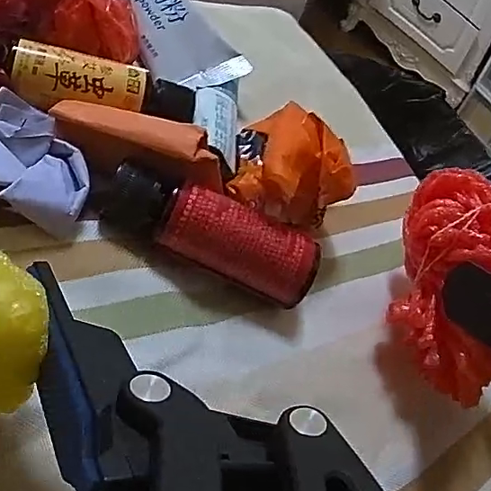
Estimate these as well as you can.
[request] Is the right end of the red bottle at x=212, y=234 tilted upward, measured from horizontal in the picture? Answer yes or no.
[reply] No
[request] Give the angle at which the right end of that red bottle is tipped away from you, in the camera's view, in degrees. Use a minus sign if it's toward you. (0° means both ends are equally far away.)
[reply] 7
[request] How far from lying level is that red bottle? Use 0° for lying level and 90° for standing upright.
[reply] 3 degrees
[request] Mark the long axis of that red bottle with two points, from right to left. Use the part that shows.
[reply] x=313, y=282 and x=108, y=187
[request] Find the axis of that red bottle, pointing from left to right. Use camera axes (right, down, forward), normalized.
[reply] x=0.90, y=0.41, z=0.18
